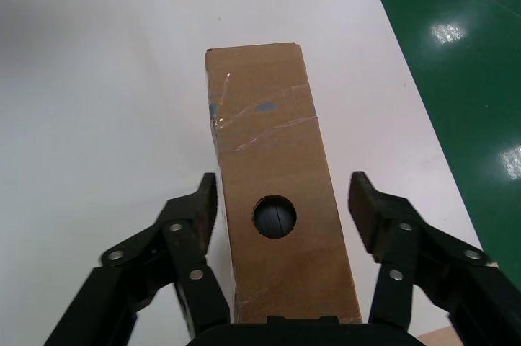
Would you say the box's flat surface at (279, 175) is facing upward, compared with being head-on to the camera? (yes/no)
Yes
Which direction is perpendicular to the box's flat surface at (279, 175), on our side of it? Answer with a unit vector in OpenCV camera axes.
(0.04, -0.28, -0.96)
